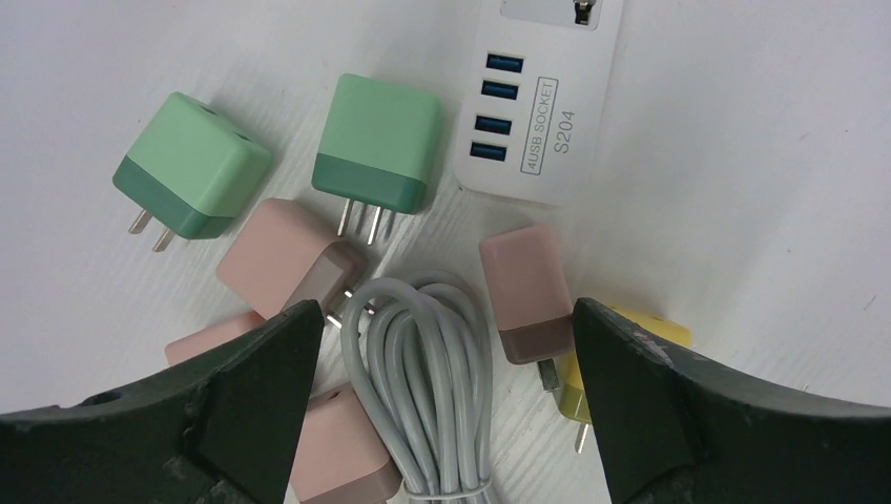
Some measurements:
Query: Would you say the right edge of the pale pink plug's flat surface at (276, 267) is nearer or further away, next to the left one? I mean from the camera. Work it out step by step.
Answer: Normal (right, down, forward): x=-0.13, y=0.04, z=-0.99
Result: nearer
